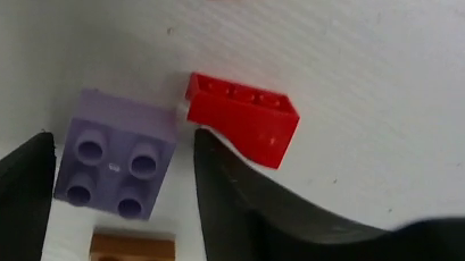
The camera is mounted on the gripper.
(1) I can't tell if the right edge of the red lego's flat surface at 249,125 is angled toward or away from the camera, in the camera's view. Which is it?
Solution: Away
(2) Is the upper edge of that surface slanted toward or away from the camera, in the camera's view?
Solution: Toward
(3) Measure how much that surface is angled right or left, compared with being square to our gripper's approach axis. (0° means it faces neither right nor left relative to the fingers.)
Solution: Left by 3 degrees
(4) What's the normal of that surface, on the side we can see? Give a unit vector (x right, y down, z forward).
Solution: x=0.13, y=0.43, z=-0.89
